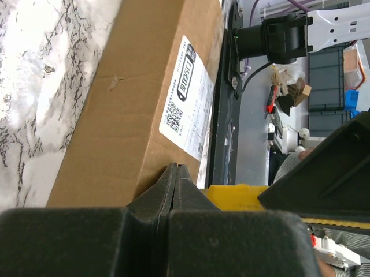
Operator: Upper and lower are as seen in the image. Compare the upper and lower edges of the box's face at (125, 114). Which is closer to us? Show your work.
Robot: Normal (right, down, forward): [-0.44, -0.38, -0.81]
Result: lower
